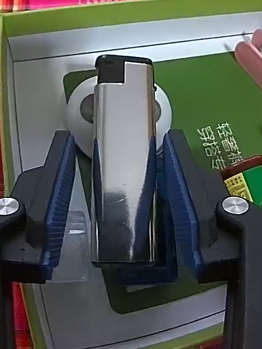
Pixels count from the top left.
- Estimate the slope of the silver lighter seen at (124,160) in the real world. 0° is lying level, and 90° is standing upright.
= 13 deg
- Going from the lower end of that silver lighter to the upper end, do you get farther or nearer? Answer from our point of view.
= Farther
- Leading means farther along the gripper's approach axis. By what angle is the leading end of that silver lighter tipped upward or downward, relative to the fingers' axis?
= 47 deg upward
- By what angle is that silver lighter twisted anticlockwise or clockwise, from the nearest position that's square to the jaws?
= 0 deg
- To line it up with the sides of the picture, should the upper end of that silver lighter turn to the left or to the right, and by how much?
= Turn it 1 deg to the right
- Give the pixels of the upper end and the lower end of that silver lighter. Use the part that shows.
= (123,54) and (126,265)
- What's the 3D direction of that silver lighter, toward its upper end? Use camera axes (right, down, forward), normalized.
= [-0.02, -0.99, 0.13]
